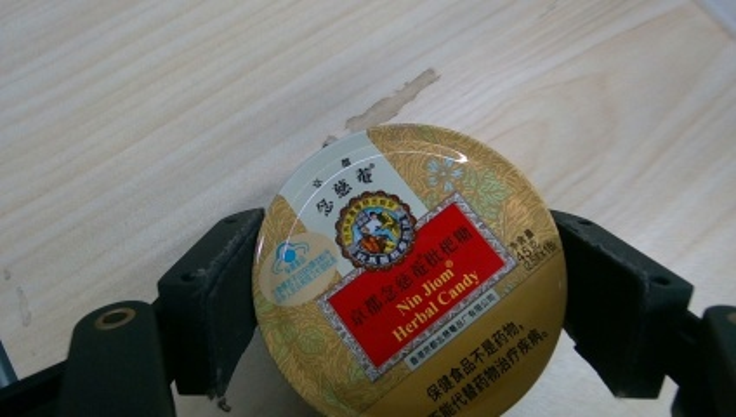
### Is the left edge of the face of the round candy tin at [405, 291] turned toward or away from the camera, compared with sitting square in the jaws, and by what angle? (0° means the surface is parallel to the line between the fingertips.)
away by 1°

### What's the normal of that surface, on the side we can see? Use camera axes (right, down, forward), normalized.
x=-0.01, y=-0.15, z=-0.99

